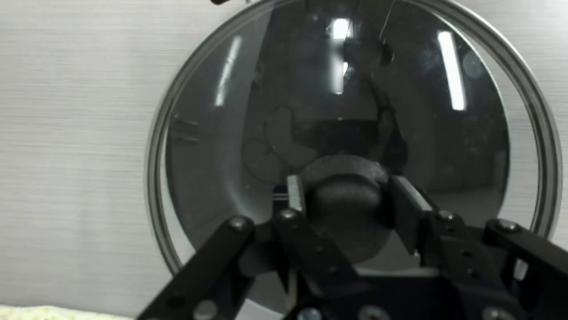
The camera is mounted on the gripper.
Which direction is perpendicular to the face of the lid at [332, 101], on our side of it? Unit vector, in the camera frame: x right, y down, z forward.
(-0.10, 0.15, -0.98)
